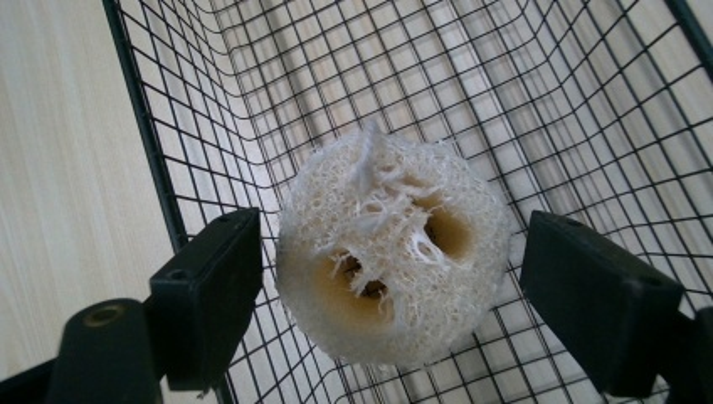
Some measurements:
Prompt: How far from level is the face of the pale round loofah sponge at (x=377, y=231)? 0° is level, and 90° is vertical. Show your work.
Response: Normal (right, down, forward): (-0.04, 0.14, -0.99)
Up: (-0.18, -0.10, -0.98)
Result: 15 deg

